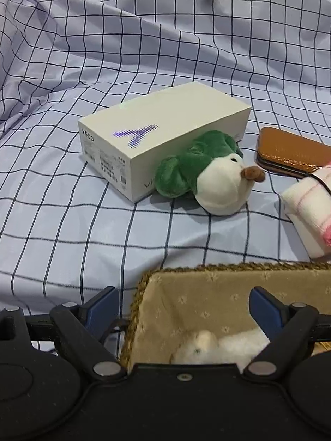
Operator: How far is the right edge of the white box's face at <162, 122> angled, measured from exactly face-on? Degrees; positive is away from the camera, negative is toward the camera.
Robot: 6
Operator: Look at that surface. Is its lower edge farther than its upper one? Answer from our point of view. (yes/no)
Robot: No.
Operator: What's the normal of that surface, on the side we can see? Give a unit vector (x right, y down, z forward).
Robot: [0.06, -0.62, -0.78]
